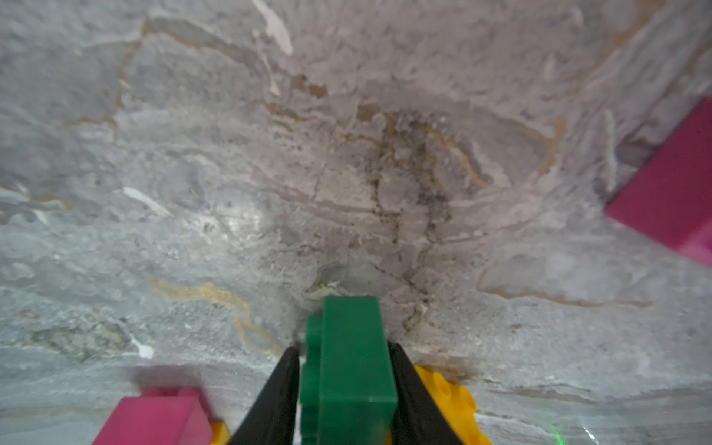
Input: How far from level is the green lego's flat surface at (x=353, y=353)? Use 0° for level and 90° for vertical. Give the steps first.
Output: Normal (right, down, forward): [0.12, -0.76, -0.64]
Up: [0.07, 0.49, -0.87]
Result: 79°
